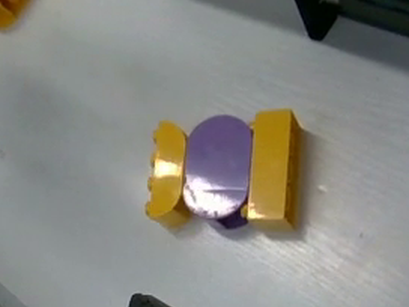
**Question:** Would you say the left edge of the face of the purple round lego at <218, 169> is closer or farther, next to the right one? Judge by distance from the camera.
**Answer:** farther

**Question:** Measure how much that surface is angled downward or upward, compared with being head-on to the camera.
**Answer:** 18° up

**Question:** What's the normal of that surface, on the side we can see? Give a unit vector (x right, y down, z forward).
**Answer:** (-0.30, -0.31, -0.90)

